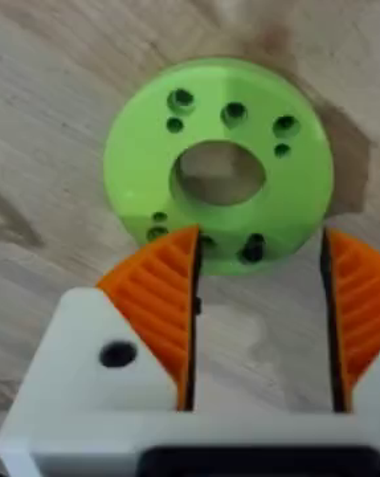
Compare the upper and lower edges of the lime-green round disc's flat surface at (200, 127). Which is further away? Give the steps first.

Normal (right, down, forward): [-0.08, 0.54, -0.84]
Result: lower

